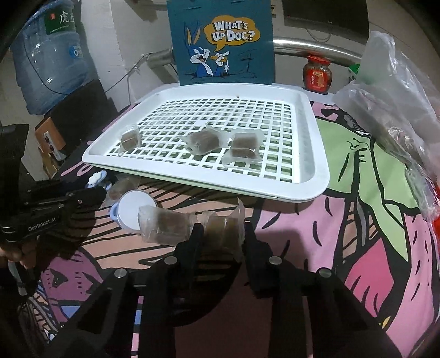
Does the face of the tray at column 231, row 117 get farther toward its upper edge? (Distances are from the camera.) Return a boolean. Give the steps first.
Normal (right, down, forward): x=-0.11, y=-0.68, z=-0.73
Result: true

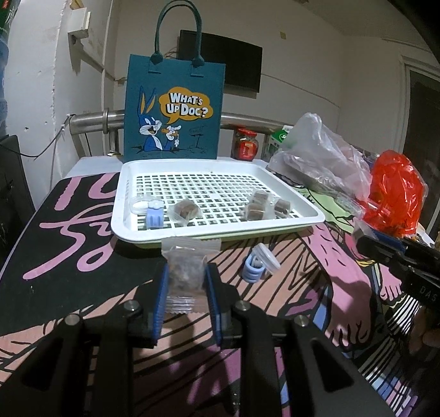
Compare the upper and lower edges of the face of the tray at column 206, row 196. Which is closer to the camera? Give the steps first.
Normal (right, down, forward): x=0.17, y=-0.86, z=-0.49
Result: lower

